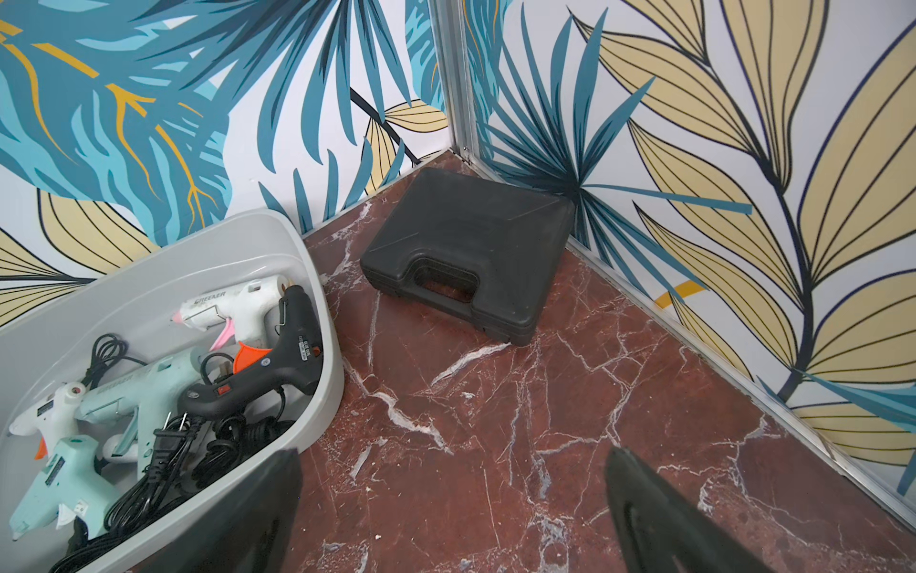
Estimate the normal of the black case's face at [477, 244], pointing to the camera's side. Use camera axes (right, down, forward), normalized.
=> (-0.13, -0.52, -0.84)
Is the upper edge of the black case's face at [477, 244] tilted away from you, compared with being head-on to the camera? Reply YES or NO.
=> YES
